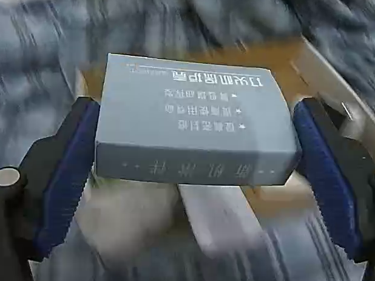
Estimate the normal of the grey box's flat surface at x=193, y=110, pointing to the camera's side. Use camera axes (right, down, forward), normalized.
[0.14, -0.64, -0.76]
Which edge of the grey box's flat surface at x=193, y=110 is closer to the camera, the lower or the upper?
The lower edge
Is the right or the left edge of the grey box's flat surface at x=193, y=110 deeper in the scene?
The right edge
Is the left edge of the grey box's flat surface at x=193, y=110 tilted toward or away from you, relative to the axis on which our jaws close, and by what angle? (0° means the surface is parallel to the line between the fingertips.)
Toward me by 8°
